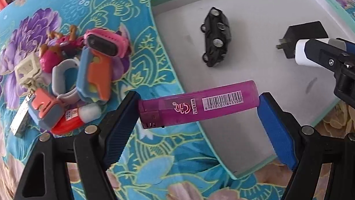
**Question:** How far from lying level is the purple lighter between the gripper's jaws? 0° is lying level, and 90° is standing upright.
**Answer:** 3 deg

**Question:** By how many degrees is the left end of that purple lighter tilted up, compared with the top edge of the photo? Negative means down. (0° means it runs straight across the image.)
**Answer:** -11

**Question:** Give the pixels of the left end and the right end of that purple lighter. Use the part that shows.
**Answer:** (139, 116) and (258, 92)

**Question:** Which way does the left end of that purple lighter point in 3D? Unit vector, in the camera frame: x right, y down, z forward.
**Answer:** [-0.98, 0.18, -0.01]

